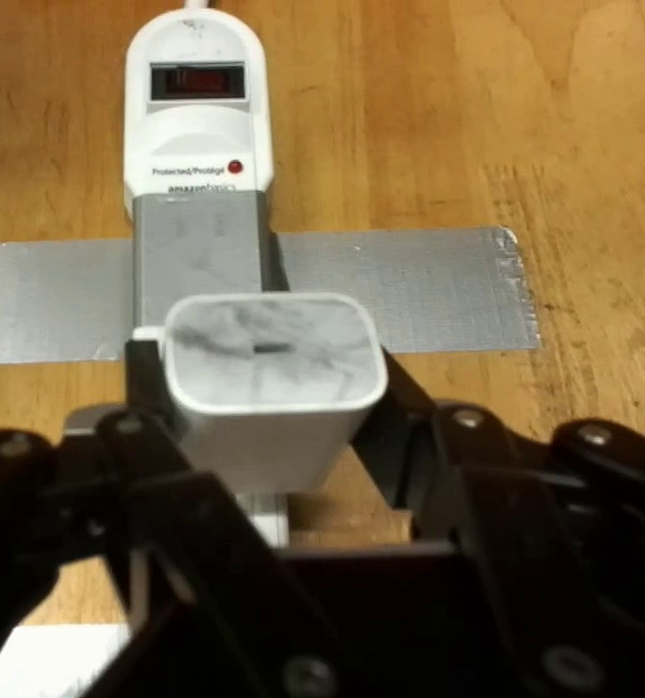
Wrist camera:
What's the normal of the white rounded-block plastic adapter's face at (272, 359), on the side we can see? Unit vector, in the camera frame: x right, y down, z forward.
[0.23, -0.50, -0.84]

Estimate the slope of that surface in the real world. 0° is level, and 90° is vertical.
10°

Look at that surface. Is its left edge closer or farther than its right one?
Closer

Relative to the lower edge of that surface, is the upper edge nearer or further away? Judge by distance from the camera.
Further away

